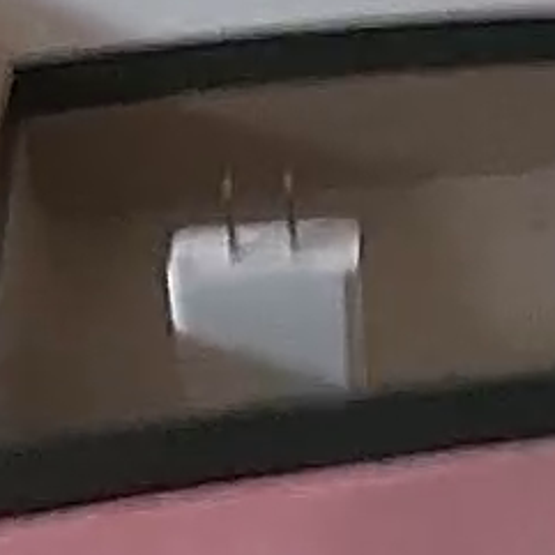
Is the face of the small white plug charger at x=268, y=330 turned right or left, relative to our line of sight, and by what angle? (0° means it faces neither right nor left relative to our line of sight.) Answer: left by 4°
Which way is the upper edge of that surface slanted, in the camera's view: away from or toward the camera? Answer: toward the camera
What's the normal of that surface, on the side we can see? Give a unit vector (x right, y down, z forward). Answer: [-0.06, 0.34, -0.94]
